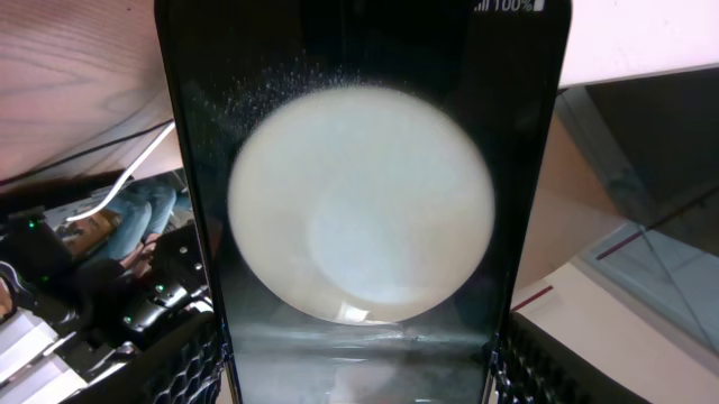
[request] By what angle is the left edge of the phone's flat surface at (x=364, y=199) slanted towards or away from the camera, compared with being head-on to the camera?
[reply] Away by 1°
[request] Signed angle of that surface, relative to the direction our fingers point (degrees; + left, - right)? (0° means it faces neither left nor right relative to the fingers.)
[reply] 1
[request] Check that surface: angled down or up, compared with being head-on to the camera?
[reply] Down
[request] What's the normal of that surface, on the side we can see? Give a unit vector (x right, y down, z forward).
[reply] [-0.02, 0.38, -0.93]
